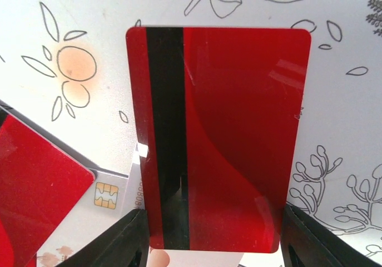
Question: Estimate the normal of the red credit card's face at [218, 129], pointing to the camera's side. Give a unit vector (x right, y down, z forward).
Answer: [-0.13, 0.38, -0.92]

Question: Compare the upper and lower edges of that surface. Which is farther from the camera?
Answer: Lower.

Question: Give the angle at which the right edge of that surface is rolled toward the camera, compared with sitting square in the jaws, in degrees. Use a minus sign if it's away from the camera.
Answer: 1

